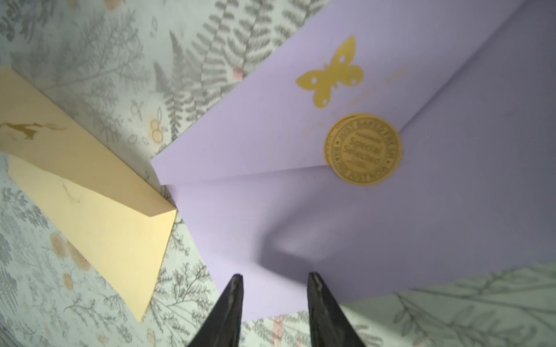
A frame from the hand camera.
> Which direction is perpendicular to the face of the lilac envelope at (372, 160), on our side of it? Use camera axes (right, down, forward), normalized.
(-0.35, 0.17, -0.92)
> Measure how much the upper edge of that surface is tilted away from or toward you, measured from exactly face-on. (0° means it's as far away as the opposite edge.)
7 degrees toward me
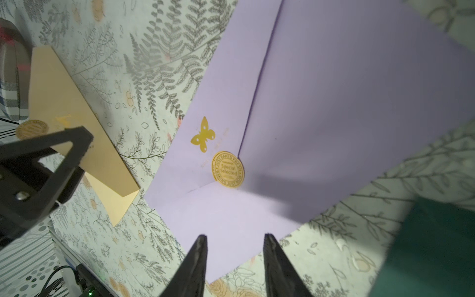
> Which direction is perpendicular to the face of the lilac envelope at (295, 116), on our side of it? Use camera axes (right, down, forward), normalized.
(-0.47, 0.24, -0.85)
